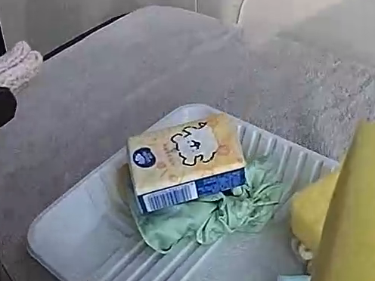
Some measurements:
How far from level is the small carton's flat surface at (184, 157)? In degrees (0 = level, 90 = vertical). 7°
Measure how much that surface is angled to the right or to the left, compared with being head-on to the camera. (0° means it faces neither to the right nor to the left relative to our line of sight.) left by 9°
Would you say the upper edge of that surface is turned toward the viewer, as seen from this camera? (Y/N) N
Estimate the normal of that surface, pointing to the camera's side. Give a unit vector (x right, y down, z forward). (-0.11, -0.70, -0.71)
